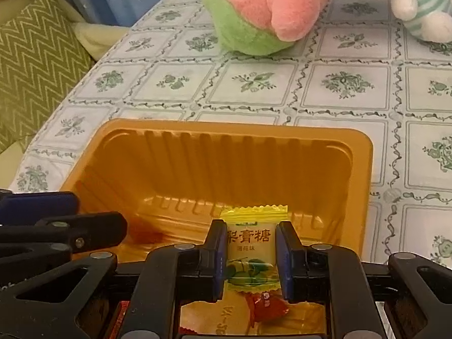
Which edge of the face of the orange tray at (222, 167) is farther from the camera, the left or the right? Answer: left
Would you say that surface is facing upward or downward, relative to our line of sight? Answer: down
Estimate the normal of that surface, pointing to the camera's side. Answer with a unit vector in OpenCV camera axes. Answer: [-0.37, 0.55, -0.75]
